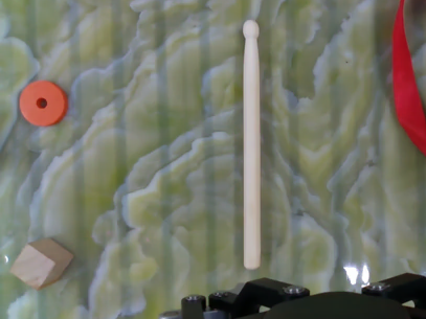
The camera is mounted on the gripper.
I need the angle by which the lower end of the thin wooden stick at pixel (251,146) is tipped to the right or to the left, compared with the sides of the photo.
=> 0°
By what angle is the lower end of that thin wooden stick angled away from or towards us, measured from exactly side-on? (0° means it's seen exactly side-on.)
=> 0°
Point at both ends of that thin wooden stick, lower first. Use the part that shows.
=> (252,269) and (251,20)
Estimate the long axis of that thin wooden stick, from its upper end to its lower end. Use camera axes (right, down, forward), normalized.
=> x=0.01, y=1.00, z=0.02
